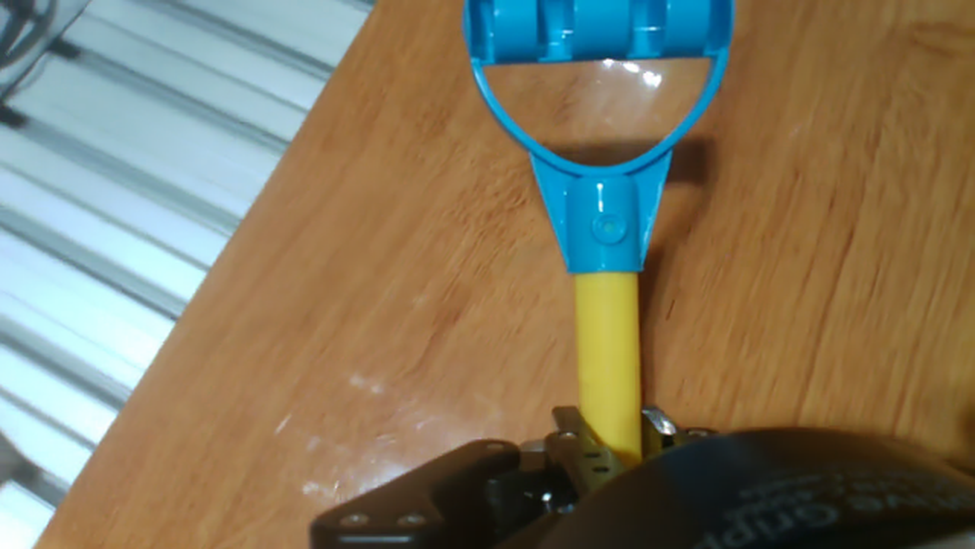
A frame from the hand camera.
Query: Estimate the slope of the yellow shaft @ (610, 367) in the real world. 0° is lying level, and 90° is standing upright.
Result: 15 deg
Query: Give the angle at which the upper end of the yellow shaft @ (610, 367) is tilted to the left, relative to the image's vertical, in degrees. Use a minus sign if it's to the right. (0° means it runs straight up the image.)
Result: 5
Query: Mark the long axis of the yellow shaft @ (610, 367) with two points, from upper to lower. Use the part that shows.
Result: (601, 272) and (619, 466)
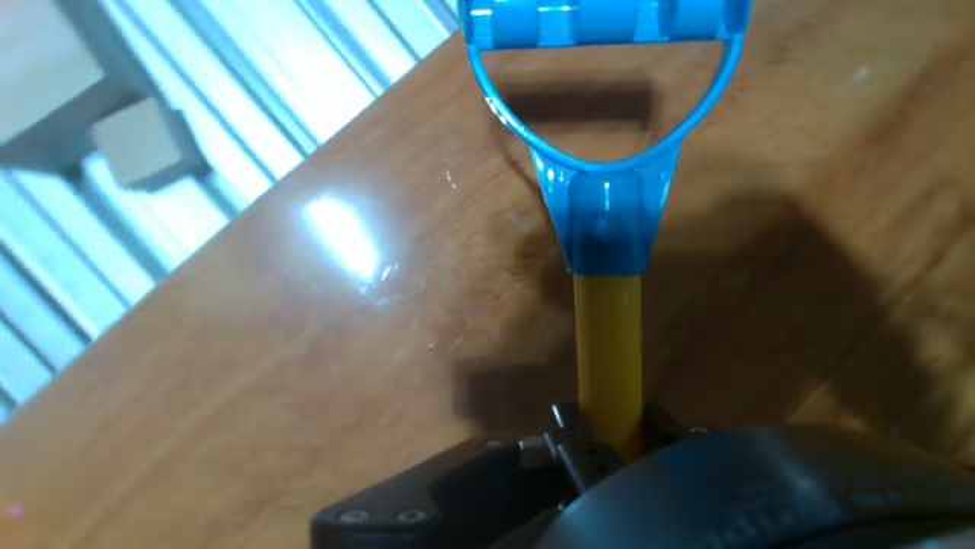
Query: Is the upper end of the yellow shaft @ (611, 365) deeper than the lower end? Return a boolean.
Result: false
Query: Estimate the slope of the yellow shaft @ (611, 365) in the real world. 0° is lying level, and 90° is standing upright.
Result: 4 deg
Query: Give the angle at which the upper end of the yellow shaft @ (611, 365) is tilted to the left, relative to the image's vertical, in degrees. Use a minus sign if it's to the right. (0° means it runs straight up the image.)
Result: 3
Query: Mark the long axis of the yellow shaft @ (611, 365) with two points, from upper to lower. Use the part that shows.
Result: (606, 274) and (617, 460)
